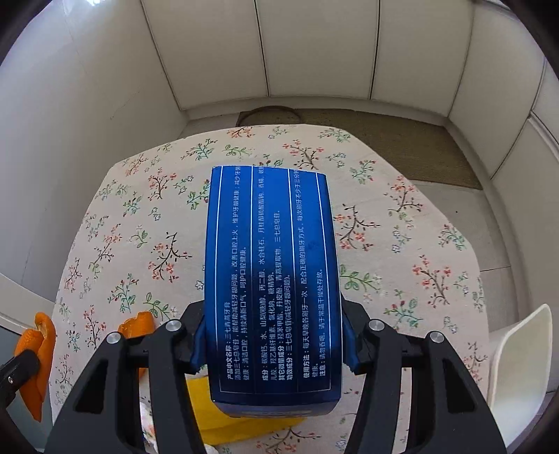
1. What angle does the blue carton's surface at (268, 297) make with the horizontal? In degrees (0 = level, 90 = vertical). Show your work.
Normal (right, down, forward): (0.06, -0.34, -0.94)
Up: (-0.07, -0.47, -0.88)
Result: 11°.
